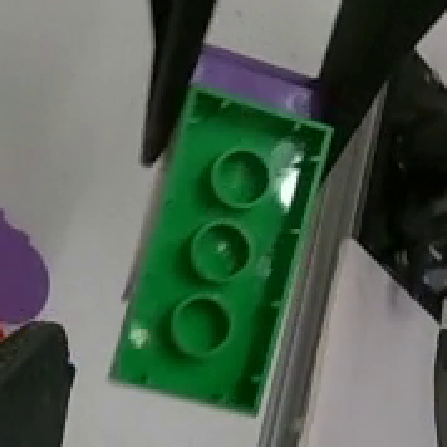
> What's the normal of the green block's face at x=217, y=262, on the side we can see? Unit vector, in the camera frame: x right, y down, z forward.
[0.16, -0.17, -0.97]
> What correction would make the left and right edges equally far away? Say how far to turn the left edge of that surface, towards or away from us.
turn it away from us by 9 degrees
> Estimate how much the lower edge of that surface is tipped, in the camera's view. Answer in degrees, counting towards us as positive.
8
